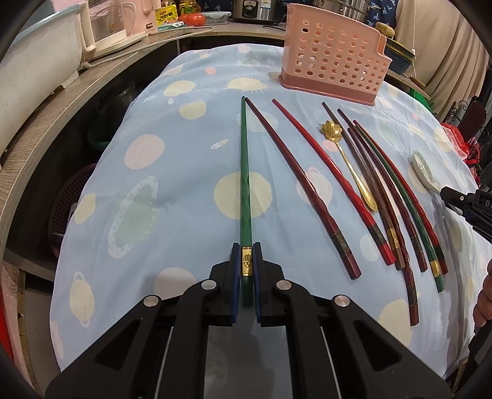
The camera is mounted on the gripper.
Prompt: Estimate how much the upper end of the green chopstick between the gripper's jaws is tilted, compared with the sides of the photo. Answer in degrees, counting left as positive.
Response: 2

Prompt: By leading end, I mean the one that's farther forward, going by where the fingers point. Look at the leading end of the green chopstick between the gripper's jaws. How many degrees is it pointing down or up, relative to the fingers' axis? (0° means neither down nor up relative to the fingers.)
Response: 42° up

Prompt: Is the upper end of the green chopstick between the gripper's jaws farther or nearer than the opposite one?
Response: farther

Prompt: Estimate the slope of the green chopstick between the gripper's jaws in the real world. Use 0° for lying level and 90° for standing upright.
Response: 2°

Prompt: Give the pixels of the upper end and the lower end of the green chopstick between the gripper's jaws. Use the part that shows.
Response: (242,96) and (248,307)

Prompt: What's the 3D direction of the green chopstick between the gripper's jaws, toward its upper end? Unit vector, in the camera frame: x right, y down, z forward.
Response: [-0.02, -0.84, 0.54]

